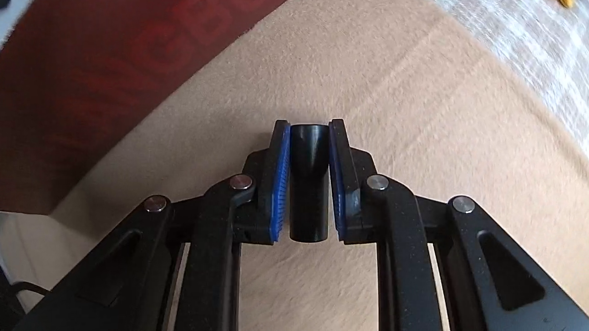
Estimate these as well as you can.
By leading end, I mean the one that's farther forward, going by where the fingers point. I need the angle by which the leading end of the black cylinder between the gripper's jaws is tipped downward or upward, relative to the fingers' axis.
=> 59 deg up
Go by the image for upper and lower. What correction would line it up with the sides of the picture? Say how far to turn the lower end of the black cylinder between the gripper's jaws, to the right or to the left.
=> turn it 1 deg right
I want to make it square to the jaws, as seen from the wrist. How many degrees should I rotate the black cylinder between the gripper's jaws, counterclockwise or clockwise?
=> turn it 1 deg CCW
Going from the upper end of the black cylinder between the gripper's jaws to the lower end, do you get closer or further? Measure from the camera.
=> further
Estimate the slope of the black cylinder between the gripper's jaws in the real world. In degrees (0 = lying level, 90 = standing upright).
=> 7 deg
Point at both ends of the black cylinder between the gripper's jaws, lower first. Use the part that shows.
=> [307, 242] and [310, 124]
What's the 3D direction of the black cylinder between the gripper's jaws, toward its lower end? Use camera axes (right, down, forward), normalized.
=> (-0.02, 0.99, 0.11)
